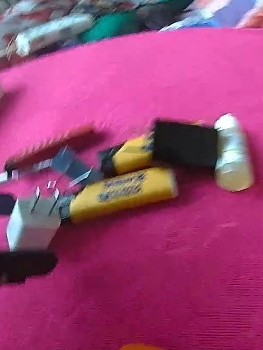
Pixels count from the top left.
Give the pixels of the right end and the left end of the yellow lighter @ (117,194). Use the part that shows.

(175,177) and (60,214)

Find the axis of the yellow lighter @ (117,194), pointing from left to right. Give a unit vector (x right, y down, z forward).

[0.95, -0.31, -0.09]

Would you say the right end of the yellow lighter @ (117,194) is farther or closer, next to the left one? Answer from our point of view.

Closer.

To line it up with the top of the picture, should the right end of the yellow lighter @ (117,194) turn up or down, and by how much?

Turn it down by 18 deg.

